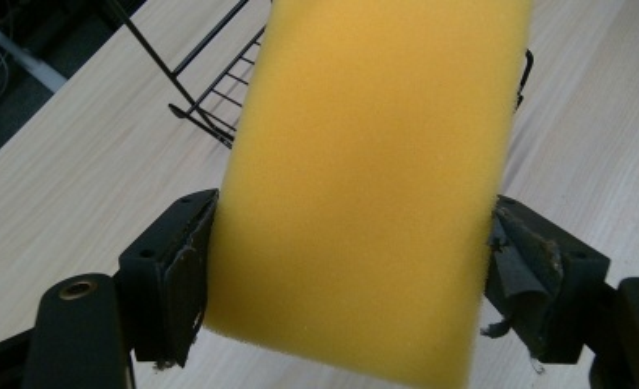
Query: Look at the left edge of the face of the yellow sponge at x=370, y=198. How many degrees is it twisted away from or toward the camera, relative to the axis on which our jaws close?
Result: Away by 5°.
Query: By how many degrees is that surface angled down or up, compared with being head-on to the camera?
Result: Up by 4°.
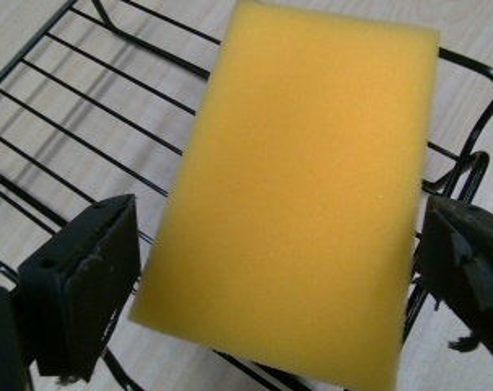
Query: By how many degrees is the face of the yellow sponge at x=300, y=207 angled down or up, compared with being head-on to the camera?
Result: Up by 12°.
